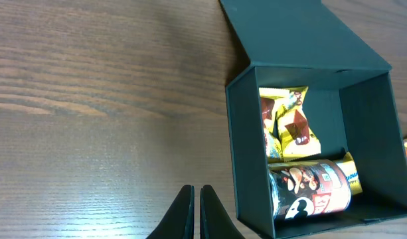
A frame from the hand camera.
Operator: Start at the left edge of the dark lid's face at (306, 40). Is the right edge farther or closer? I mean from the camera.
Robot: farther
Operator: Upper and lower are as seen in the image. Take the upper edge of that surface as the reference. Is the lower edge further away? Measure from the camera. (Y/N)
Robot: N
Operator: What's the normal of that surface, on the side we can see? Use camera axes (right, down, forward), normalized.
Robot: [0.20, -0.60, -0.78]
